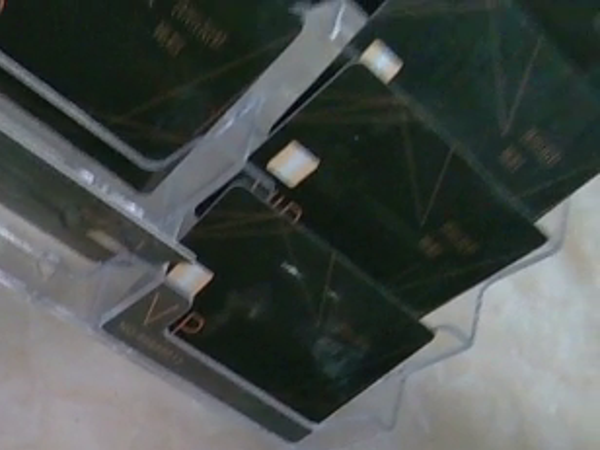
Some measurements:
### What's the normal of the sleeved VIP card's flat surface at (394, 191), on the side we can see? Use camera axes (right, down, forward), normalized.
x=0.20, y=0.56, z=-0.81

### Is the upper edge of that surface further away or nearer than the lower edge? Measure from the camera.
Nearer

